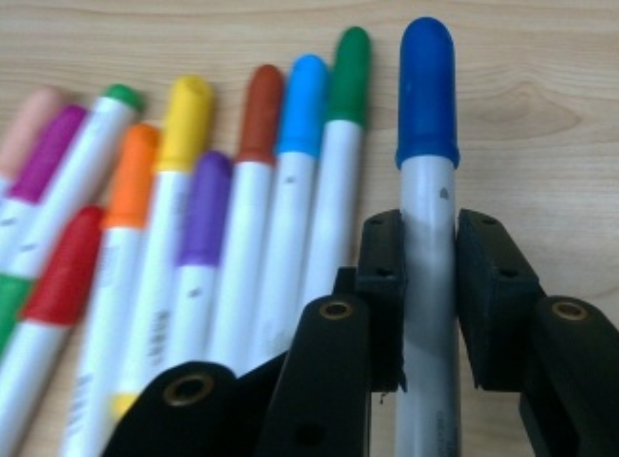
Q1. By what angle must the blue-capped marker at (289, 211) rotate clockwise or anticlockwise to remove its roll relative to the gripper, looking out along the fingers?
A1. turn it anticlockwise by 4 degrees

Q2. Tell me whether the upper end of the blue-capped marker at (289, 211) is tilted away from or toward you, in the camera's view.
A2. away from me

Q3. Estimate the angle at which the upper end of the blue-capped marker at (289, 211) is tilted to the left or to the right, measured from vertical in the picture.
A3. to the right by 7 degrees

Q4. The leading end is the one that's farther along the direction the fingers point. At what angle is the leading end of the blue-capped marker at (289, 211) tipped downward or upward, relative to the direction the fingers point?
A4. upward by 57 degrees

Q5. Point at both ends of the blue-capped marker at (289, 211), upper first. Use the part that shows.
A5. (310, 55) and (270, 367)

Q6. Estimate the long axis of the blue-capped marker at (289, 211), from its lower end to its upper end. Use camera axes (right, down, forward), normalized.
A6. x=0.11, y=-0.96, z=0.25

